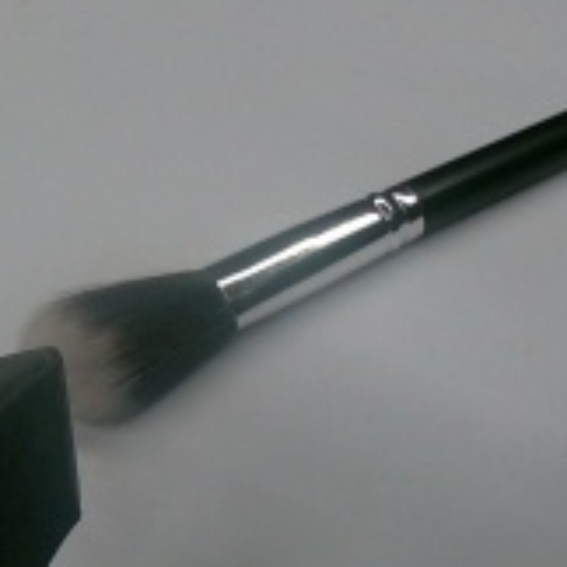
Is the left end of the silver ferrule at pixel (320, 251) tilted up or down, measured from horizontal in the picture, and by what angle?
25° down
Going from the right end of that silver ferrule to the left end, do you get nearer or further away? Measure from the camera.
nearer
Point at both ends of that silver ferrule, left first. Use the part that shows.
(221, 298) and (419, 204)
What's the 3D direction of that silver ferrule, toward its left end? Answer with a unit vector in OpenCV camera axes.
(-0.84, 0.41, -0.35)
